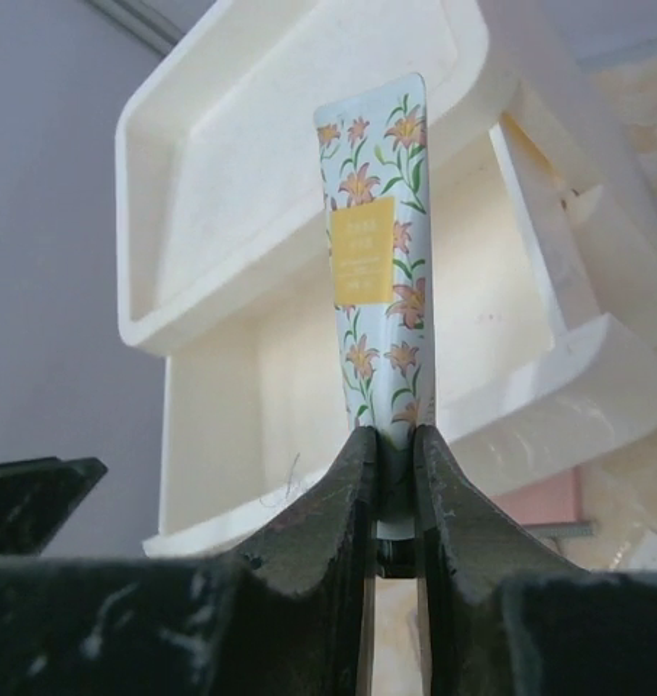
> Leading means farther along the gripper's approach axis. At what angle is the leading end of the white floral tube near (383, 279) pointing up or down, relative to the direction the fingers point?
38 deg up.
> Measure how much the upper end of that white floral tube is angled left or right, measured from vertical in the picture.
5 deg left.
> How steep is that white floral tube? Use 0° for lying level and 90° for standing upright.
22 deg.
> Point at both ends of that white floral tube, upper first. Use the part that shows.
(367, 76) and (399, 470)
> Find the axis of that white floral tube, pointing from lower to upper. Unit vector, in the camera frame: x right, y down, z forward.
x=-0.08, y=-1.00, z=0.05
